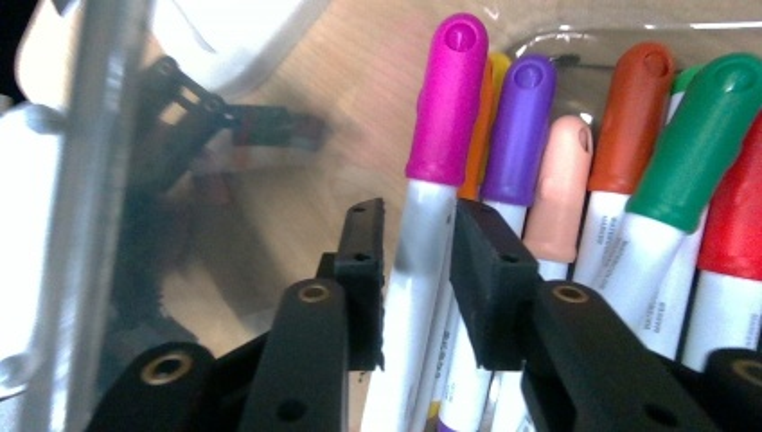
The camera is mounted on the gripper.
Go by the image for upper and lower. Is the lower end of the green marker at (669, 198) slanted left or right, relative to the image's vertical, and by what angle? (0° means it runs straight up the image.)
Left by 27°
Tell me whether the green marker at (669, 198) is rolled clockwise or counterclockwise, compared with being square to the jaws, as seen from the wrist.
Clockwise
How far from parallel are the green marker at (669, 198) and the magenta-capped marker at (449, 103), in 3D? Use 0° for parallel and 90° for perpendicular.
13°
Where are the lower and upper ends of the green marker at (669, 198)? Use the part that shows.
(608, 318) and (744, 54)
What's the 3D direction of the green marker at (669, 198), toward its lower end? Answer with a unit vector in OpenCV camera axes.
[-0.38, 0.92, 0.13]
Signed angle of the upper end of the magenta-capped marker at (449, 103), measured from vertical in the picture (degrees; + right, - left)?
9
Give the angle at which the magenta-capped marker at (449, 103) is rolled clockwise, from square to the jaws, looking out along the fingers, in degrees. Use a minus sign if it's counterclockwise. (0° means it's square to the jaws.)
9
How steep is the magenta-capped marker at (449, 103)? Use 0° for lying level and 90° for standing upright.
2°
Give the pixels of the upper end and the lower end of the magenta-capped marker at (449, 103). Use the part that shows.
(464, 14) and (436, 182)
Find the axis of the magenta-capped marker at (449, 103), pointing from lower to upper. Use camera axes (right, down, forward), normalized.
[0.15, -0.98, -0.11]
